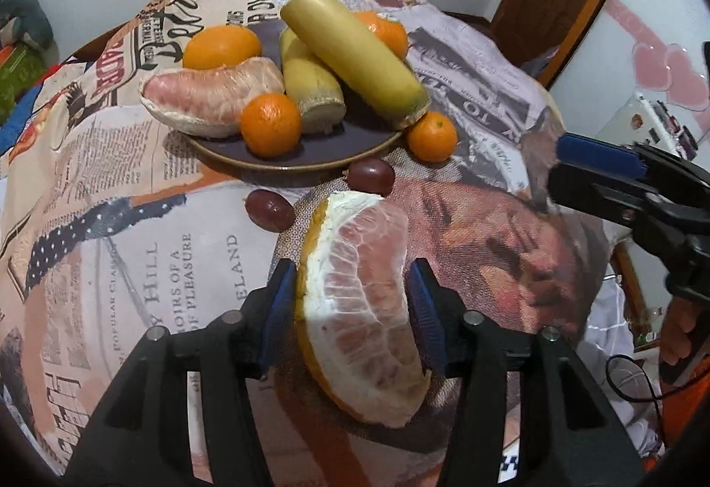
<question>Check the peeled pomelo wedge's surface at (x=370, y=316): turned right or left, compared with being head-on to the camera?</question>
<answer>Right</answer>
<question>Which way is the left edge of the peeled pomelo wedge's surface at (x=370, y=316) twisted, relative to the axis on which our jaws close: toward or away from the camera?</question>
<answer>Toward the camera</answer>
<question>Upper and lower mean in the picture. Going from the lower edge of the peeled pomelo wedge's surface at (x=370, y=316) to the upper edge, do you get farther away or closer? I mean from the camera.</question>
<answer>Farther away</answer>
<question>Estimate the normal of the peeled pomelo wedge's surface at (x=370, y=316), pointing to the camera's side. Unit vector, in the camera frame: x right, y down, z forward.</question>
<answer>(0.43, -0.42, -0.80)</answer>
